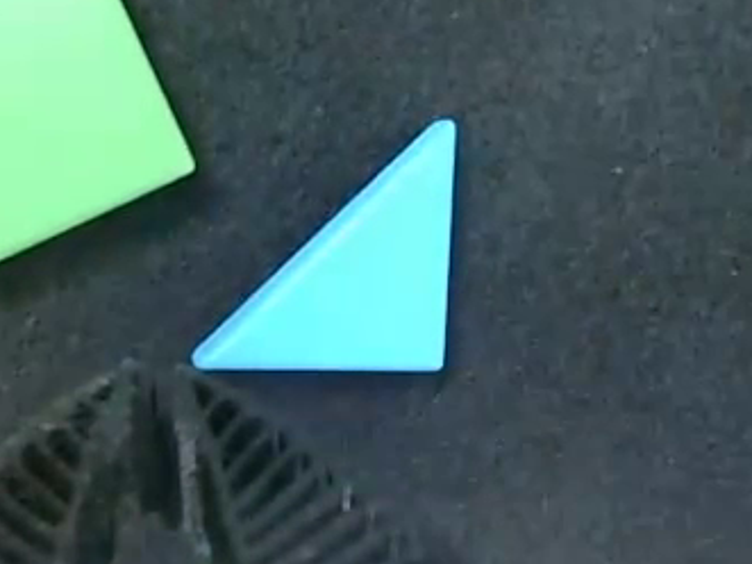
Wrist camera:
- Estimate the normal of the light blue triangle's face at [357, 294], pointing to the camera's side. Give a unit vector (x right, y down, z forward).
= x=0.20, y=0.16, z=-0.97
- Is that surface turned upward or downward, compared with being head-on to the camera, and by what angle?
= Down by 10°
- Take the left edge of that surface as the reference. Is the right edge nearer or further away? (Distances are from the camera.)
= Further away
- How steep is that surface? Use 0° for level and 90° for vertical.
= 1°
